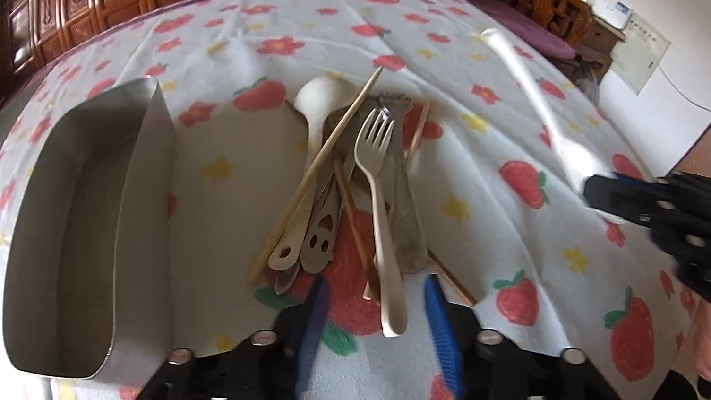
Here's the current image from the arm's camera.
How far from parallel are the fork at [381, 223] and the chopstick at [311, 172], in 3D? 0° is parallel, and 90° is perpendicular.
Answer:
31 degrees
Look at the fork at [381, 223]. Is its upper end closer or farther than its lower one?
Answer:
farther
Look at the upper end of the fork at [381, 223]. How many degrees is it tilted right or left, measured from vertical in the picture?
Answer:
left by 8 degrees
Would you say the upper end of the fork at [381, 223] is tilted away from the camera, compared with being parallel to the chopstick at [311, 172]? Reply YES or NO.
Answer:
YES
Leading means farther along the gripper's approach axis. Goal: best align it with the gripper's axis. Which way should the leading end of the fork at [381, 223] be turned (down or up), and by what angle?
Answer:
turn it down by 34 degrees
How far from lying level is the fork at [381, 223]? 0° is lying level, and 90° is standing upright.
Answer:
8 degrees
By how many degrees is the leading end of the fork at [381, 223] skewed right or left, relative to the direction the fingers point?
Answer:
left by 7 degrees
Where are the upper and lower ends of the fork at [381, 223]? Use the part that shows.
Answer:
[364, 110] and [397, 336]
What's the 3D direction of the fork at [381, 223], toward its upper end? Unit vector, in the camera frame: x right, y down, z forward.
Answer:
(-0.06, -0.74, 0.67)
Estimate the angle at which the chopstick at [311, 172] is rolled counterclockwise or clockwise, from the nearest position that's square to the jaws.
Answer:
clockwise by 29 degrees
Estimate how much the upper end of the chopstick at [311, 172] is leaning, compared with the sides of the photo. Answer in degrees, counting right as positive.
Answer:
32
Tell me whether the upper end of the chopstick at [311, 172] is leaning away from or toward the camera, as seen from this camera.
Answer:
away
